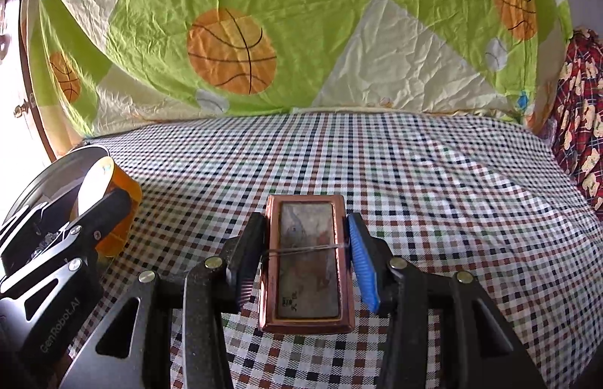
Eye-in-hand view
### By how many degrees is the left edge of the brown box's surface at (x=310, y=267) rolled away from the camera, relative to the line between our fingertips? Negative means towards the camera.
0

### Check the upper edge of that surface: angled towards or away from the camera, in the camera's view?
away from the camera

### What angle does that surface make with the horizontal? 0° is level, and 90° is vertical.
14 deg

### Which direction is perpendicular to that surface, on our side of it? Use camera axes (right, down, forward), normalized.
(-0.01, -0.56, -0.83)

